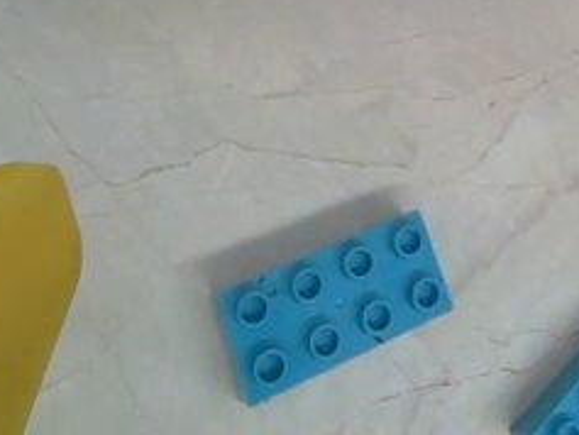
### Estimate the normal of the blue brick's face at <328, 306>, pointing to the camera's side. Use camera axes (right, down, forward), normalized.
(0.16, -0.09, -0.98)

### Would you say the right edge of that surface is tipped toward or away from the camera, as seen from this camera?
away

